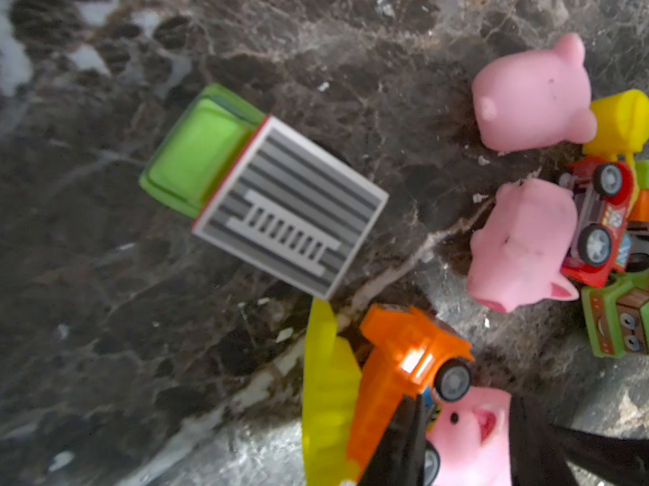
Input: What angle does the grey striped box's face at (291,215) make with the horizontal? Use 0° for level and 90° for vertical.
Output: 2°.
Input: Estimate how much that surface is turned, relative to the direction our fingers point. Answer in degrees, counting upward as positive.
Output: 24
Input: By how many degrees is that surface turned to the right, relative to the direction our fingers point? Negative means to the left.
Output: 26
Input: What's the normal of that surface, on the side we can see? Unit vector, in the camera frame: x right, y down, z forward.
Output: (0.05, 0.12, -0.99)
